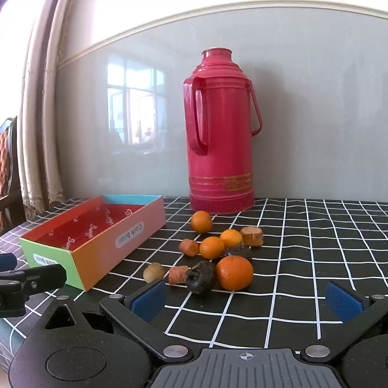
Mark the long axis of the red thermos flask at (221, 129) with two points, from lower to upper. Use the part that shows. (223, 213) and (221, 47)
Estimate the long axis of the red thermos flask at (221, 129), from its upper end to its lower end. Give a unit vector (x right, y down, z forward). x=0.06, y=0.97, z=0.24
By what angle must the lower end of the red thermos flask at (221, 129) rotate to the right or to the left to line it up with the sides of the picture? turn it to the left by 1°
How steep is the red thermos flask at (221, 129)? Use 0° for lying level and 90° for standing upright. 88°
